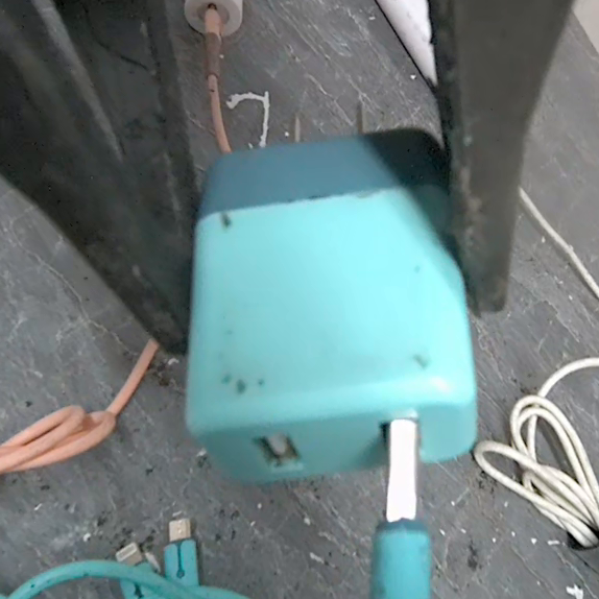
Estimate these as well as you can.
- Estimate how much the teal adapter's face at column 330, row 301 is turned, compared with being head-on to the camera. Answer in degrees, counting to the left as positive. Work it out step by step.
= Normal (right, down, forward): (-0.17, -0.46, -0.87)
Result: 9
